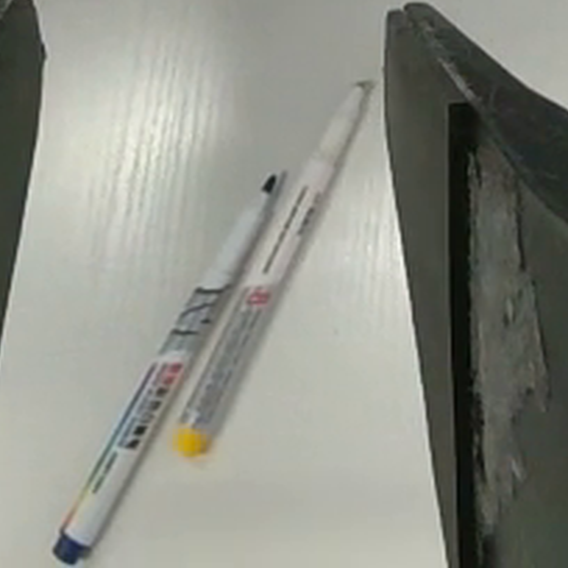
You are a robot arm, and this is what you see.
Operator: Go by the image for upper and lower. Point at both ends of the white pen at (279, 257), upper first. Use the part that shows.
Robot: (367, 79) and (182, 452)
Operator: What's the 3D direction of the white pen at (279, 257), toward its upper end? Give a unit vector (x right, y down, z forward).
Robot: [0.46, -0.89, 0.00]
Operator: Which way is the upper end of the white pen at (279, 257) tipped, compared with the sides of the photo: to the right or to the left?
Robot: To the right
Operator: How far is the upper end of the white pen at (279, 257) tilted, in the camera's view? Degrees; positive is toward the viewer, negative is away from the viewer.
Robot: -1
